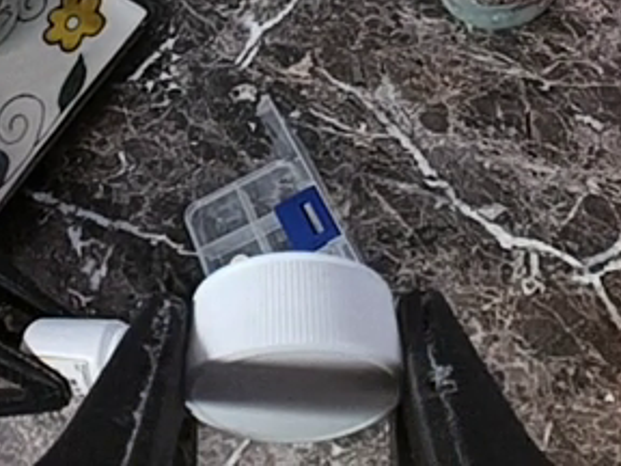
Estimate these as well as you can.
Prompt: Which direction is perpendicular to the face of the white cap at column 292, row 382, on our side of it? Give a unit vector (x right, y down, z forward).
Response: x=0.06, y=0.74, z=-0.67

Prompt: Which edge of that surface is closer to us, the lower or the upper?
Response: The upper edge.

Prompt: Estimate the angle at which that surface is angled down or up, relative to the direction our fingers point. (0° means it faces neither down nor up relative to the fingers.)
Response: 1° down.

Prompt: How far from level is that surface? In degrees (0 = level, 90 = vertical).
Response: 67°.

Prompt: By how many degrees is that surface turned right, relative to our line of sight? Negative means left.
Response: 5

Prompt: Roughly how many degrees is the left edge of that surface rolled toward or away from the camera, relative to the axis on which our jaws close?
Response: 2° toward the camera.

